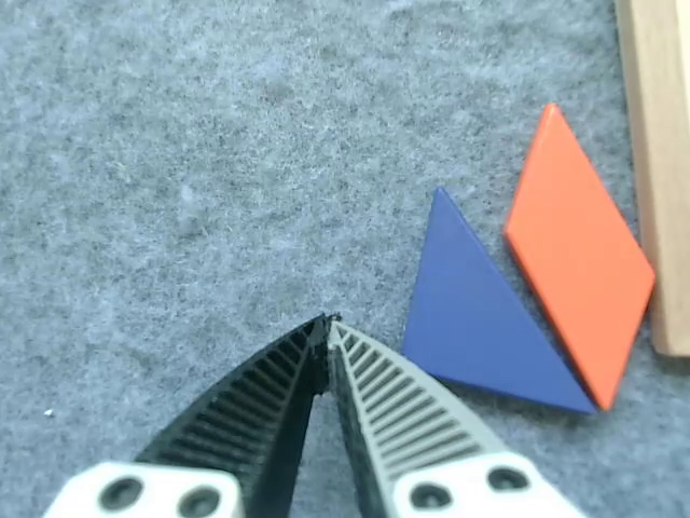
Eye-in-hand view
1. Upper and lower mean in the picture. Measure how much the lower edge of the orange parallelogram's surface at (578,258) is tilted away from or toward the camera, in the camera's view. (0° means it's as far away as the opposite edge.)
toward the camera by 4 degrees
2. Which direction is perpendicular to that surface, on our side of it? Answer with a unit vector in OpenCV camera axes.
[-0.15, -0.06, -0.99]
